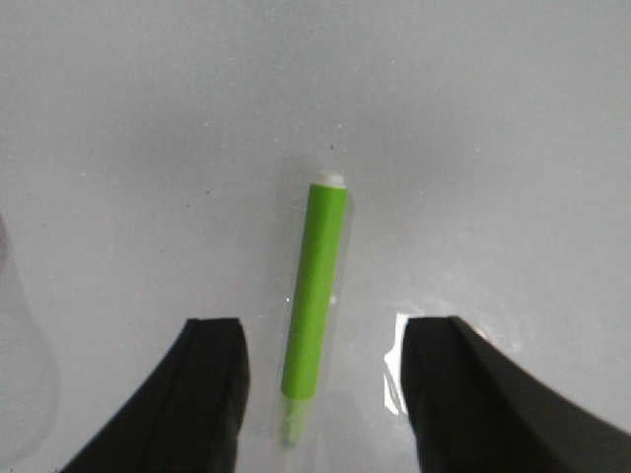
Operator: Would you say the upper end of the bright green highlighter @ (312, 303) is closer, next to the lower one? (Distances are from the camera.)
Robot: yes
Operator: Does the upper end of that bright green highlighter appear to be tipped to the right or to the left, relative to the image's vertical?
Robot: right
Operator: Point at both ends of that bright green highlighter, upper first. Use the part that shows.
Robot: (332, 173) and (290, 446)
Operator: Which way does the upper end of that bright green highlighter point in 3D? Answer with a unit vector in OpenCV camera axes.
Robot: x=0.15, y=-0.97, z=-0.18
